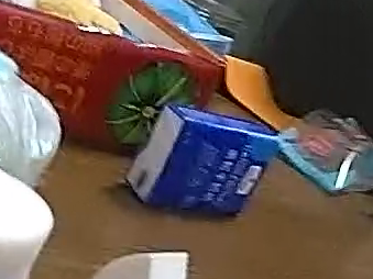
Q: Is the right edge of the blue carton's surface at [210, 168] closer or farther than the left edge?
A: Farther.
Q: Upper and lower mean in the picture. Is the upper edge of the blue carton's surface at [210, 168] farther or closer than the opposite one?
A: Closer.
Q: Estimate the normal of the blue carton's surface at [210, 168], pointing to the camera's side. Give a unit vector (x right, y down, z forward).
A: (0.48, 0.48, -0.73)
